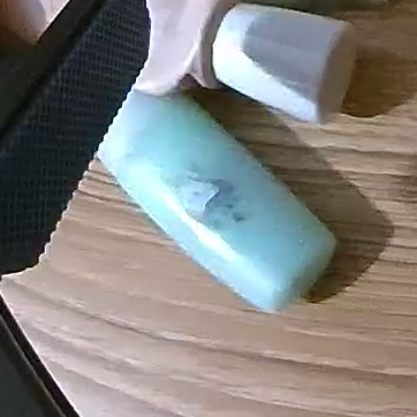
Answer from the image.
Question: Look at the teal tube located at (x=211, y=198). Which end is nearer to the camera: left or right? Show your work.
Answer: Ends: right (x=309, y=288); left (x=121, y=100)
Axis, left to right (right, down, forward): x=0.62, y=0.66, z=-0.42
Result: right

